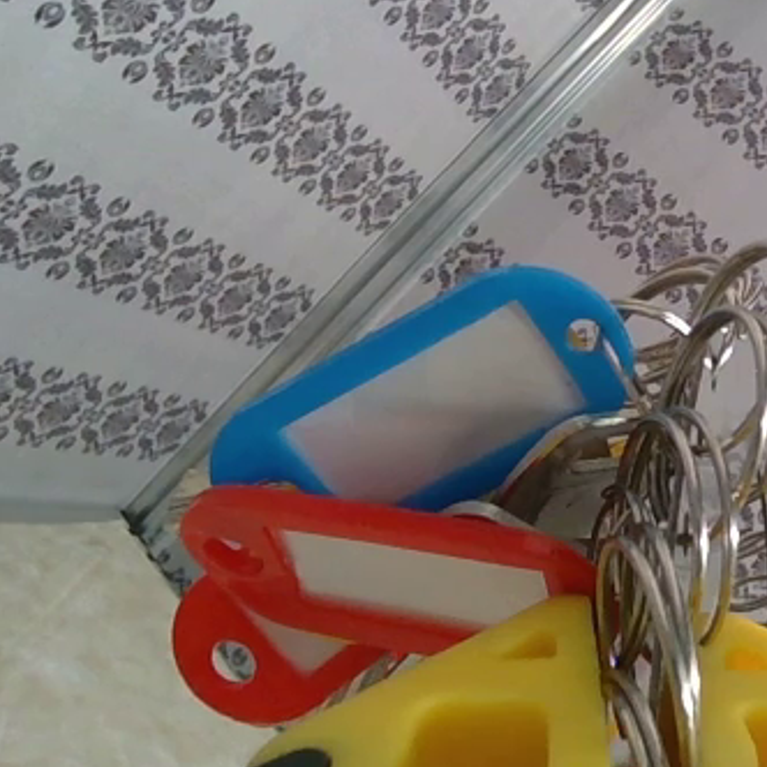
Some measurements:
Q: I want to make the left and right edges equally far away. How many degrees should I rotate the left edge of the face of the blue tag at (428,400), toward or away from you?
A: turn it 14° toward me
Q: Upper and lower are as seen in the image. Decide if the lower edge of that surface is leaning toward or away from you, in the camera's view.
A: away
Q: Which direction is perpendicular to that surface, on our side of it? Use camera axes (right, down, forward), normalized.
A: (-0.29, 0.18, -0.94)
